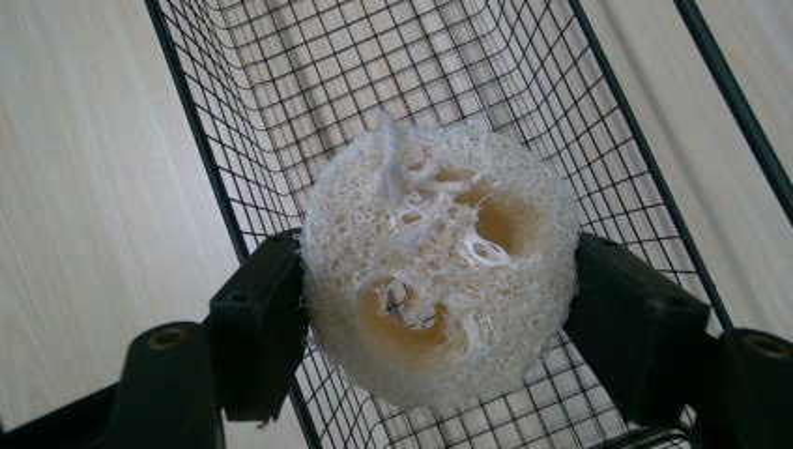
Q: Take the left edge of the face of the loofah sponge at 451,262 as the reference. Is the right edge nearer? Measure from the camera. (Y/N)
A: N
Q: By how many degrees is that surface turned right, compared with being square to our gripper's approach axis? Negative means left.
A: 5
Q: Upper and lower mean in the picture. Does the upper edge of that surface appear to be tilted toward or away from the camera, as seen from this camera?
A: toward
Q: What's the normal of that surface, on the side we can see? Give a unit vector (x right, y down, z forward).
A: x=0.09, y=0.08, z=-0.99
